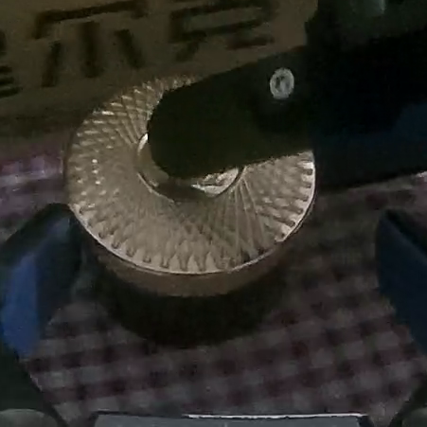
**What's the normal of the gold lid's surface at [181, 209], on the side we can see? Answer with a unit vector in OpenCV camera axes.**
(0.00, -0.41, -0.91)

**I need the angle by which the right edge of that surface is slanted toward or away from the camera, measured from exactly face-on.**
3 degrees toward

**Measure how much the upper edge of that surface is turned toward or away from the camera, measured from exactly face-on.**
25 degrees away

